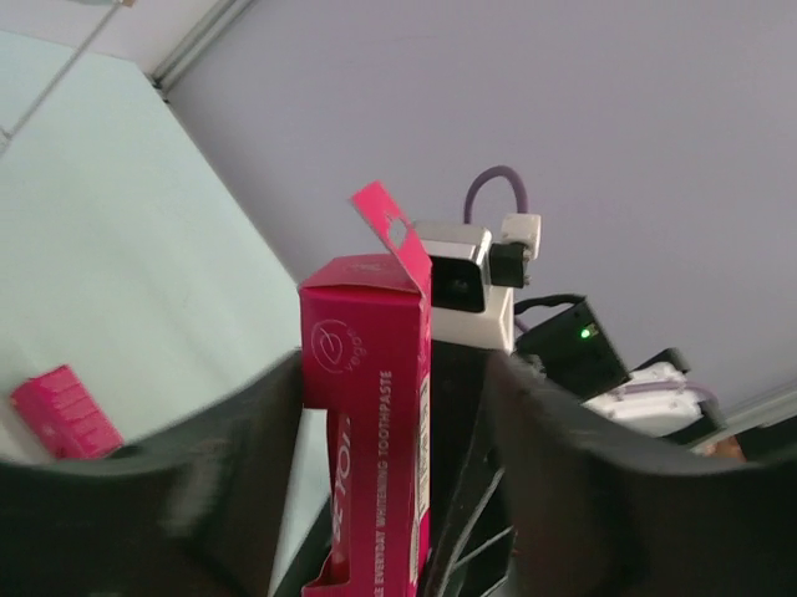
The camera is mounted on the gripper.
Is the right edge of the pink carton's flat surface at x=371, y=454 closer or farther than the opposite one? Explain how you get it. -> Normal (right, down, forward): (-0.07, 0.23, -0.97)
Result: Closer.
